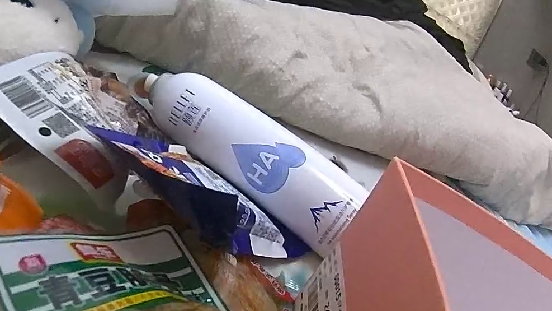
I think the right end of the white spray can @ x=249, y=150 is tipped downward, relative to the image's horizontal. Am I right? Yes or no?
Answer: yes
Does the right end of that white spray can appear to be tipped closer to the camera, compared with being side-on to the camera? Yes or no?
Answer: yes
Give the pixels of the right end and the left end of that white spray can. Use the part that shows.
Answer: x=346, y=230 and x=147, y=77
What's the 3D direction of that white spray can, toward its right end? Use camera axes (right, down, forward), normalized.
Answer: (0.77, 0.59, -0.25)
